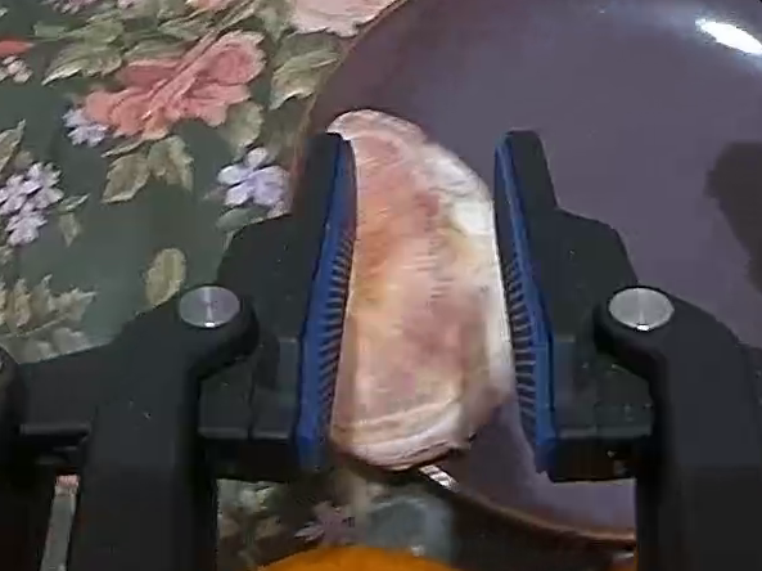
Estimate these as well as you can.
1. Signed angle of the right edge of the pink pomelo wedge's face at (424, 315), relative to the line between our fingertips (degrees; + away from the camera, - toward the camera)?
4
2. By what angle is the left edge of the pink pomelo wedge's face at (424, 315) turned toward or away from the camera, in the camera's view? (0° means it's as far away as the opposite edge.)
5° toward.
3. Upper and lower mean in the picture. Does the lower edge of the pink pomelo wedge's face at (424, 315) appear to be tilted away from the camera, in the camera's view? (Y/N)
N
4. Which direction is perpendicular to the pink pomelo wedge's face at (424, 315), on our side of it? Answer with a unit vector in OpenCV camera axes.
x=0.03, y=-0.54, z=-0.84
